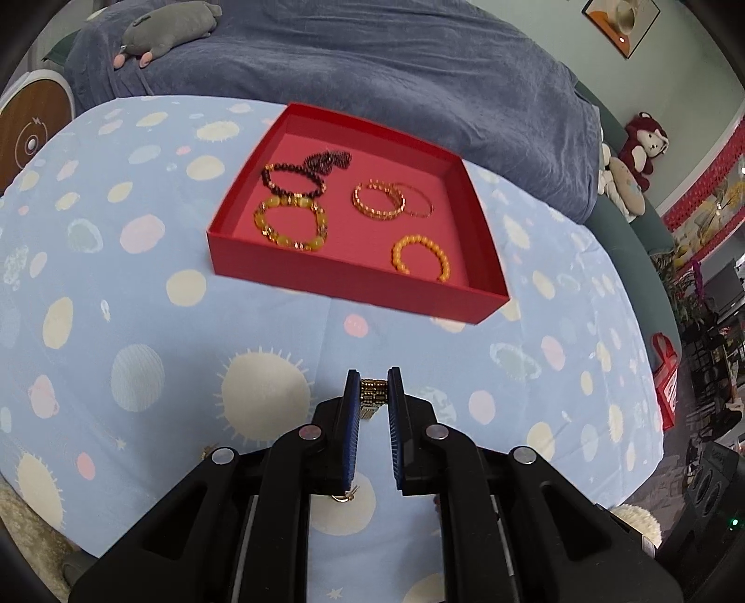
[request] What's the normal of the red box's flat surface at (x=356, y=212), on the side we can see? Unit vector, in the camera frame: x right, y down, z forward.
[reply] (0.34, -0.48, -0.81)
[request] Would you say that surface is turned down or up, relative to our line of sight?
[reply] Up
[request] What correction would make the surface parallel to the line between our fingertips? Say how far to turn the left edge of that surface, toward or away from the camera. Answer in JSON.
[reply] {"turn": "away", "degrees": 19}
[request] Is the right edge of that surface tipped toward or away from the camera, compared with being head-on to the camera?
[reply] Away
